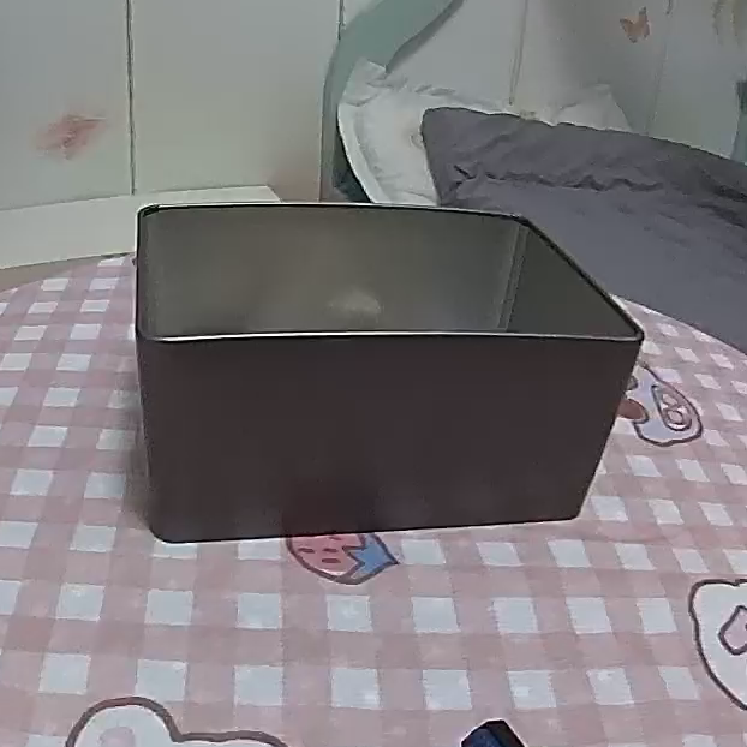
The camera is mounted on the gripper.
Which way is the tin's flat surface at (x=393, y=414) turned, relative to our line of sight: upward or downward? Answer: down
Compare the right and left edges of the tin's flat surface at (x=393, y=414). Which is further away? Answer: right
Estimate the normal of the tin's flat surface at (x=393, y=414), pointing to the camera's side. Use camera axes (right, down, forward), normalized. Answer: x=0.25, y=0.53, z=-0.81
